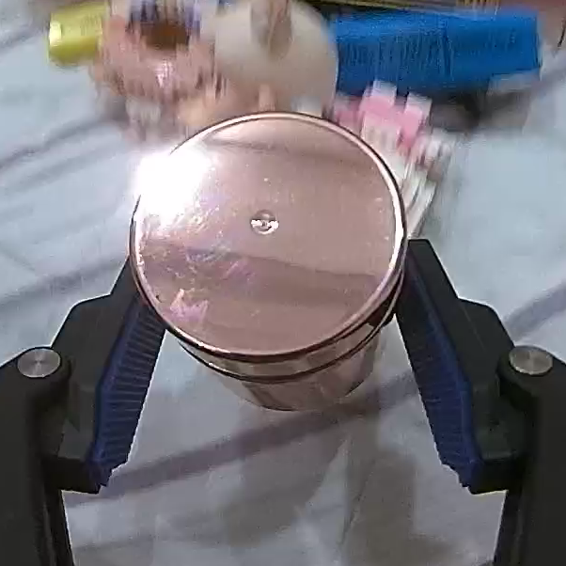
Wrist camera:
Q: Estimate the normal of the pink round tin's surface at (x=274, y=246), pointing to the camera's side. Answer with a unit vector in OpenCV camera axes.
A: (-0.13, -0.25, -0.96)
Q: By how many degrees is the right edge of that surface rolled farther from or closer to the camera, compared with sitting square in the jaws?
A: closer by 8°
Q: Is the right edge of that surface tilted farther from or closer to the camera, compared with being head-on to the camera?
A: closer
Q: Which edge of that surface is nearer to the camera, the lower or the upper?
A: lower
